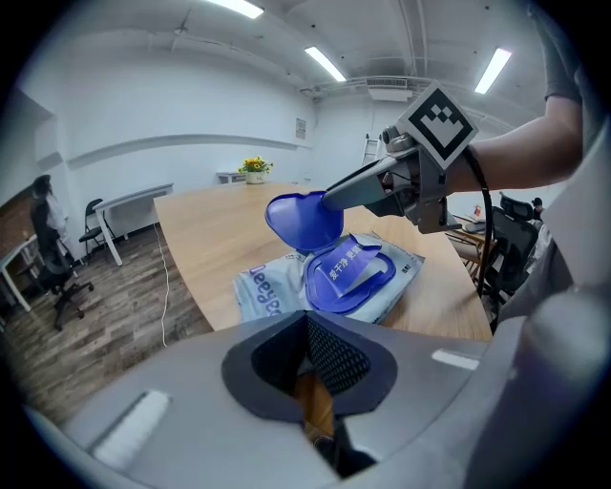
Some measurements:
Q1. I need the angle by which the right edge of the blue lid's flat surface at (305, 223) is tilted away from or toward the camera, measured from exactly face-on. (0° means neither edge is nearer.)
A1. away by 12°

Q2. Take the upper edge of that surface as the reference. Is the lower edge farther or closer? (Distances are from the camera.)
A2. closer

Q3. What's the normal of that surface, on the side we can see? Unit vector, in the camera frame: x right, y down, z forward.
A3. x=0.19, y=-0.25, z=-0.95

